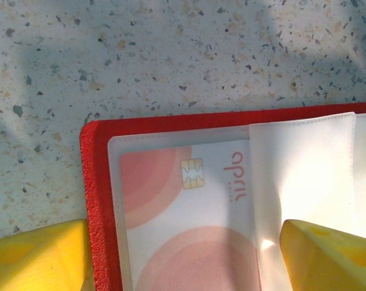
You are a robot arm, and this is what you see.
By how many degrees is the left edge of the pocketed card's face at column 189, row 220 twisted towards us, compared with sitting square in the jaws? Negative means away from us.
14
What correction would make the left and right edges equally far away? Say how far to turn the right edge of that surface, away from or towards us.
Turn it 15 degrees towards us.
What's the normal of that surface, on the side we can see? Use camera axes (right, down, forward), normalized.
[0.22, 0.01, -0.98]
